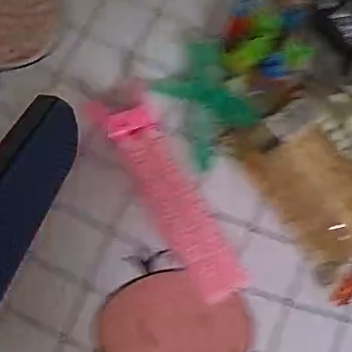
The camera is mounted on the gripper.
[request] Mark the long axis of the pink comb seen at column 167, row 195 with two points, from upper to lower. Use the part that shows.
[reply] column 111, row 90 and column 231, row 295
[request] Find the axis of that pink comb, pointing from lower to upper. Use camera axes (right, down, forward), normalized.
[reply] (-0.48, -0.87, 0.12)
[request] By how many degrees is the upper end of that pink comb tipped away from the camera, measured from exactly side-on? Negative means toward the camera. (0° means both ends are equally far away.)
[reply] 6
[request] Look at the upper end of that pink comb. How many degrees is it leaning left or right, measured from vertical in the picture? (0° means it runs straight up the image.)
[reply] 30 degrees left
